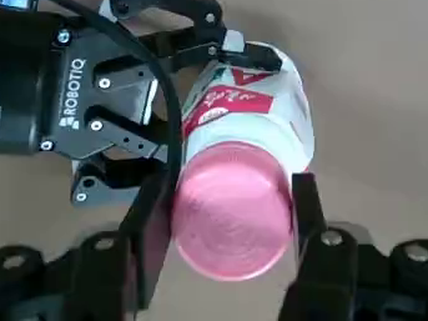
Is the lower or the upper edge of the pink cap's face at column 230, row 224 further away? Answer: the lower edge
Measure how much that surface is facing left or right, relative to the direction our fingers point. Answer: left by 1°
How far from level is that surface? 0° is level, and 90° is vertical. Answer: 3°
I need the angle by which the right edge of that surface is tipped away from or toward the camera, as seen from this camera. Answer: toward the camera by 5°
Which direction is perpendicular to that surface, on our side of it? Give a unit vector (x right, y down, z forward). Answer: [-0.11, 0.22, -0.97]
